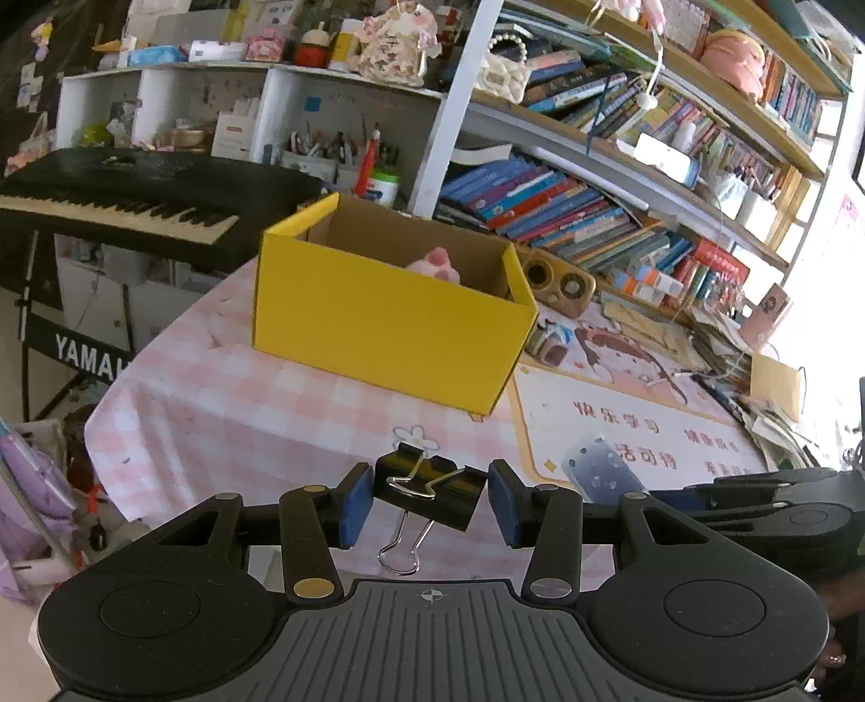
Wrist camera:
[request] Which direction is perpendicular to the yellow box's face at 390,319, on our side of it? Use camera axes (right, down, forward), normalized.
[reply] (-0.07, 0.51, -0.85)
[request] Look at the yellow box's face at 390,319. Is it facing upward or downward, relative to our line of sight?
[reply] Downward
